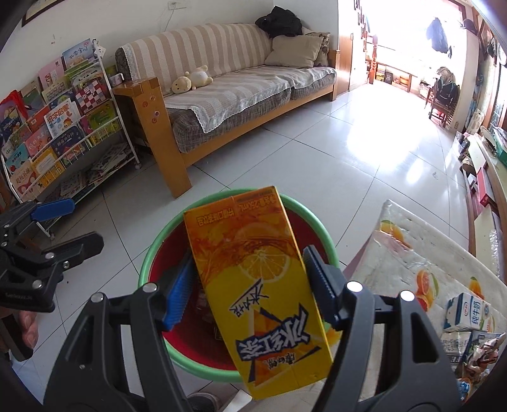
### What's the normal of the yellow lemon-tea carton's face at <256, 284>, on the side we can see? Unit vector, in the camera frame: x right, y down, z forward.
[-0.07, -0.35, -0.93]

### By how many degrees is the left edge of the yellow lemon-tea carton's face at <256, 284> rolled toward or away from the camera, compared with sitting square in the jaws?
away by 5°

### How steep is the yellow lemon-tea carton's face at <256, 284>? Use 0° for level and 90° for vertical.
20°

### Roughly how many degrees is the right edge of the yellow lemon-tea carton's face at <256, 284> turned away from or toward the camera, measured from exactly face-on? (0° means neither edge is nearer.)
toward by 3°

